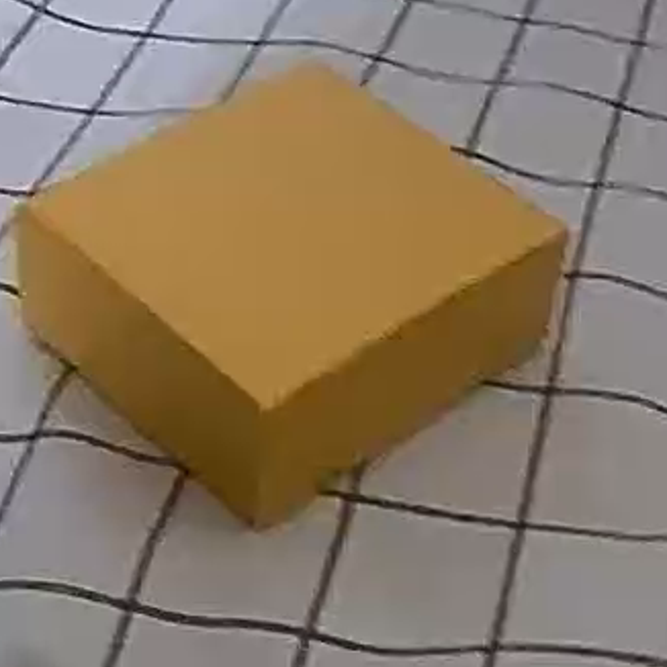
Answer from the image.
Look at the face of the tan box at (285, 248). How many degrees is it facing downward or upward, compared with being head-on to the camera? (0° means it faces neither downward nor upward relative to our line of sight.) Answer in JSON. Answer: {"direction": "up", "degrees": 50}
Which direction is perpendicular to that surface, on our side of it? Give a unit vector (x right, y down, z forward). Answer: [0.05, -0.73, -0.68]
